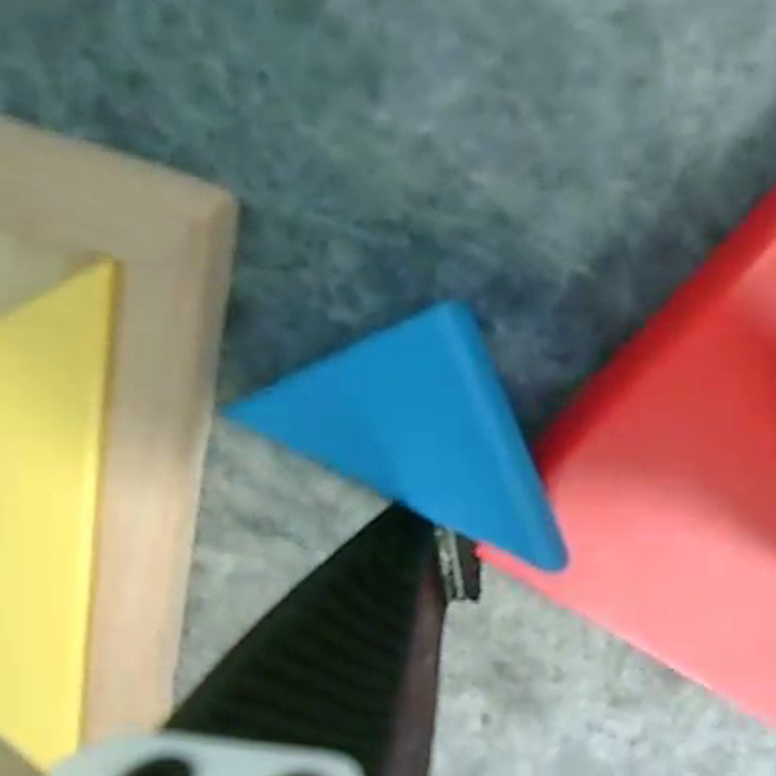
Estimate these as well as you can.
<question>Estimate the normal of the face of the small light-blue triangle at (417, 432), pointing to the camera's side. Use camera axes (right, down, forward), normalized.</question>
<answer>x=-0.38, y=0.39, z=-0.84</answer>
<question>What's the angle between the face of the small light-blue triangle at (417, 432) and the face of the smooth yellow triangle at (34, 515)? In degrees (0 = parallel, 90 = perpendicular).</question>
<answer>12 degrees</answer>
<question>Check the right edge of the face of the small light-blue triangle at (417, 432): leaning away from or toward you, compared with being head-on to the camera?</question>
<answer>toward</answer>
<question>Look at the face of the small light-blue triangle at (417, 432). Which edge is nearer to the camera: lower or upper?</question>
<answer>upper</answer>
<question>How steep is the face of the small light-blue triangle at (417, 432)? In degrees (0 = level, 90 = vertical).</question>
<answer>10 degrees</answer>
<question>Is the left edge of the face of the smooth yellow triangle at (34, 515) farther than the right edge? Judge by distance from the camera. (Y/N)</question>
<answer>Y</answer>
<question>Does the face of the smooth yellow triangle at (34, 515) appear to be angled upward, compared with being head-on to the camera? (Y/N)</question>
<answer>N</answer>
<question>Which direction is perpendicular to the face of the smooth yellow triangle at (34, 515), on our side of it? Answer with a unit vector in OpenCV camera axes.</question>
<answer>x=-0.20, y=0.49, z=-0.85</answer>
